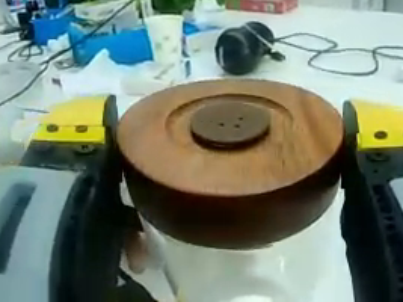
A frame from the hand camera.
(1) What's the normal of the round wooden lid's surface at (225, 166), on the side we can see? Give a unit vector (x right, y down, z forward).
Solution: x=-0.05, y=-0.74, z=-0.67
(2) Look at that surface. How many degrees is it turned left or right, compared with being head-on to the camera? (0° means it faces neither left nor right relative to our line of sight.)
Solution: Left by 2 deg.
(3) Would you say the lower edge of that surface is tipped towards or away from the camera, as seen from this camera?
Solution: Towards the camera.
